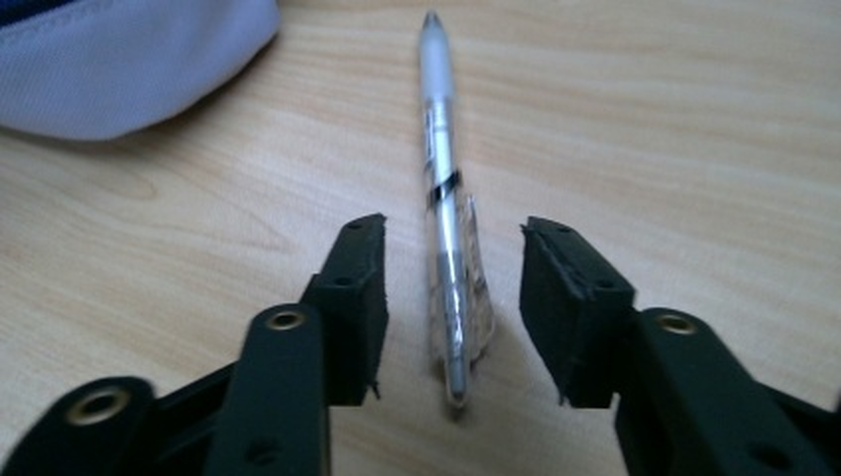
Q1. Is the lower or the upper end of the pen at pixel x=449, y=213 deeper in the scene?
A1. Upper

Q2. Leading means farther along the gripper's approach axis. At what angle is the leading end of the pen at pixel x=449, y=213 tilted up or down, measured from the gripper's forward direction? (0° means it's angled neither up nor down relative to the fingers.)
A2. 44 degrees up

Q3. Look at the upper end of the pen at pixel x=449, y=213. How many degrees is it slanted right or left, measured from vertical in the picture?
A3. 6 degrees left

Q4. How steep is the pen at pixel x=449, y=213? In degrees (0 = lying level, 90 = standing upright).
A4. 2 degrees

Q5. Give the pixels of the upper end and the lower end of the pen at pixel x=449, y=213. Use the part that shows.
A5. x=427, y=13 and x=470, y=407

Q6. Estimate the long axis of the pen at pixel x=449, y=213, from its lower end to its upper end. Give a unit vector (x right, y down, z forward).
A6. [-0.06, -0.88, 0.46]

